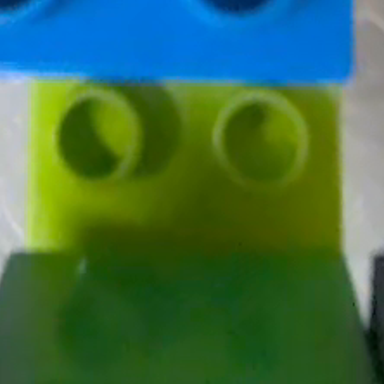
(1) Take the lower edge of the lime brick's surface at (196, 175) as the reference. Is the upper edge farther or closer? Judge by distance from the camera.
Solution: Closer
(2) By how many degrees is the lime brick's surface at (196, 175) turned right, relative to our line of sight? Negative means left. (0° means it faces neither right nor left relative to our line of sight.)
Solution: 1
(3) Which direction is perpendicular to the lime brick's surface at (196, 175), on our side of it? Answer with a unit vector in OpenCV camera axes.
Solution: x=0.01, y=0.38, z=-0.93
